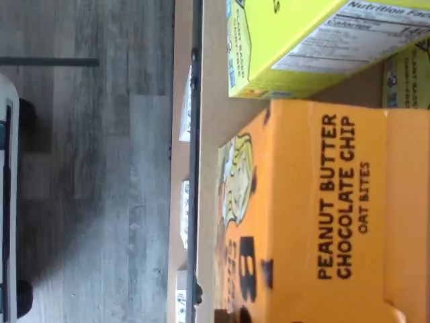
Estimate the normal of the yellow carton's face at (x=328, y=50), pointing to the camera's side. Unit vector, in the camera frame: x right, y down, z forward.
(-0.03, 1.00, -0.06)
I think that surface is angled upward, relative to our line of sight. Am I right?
No
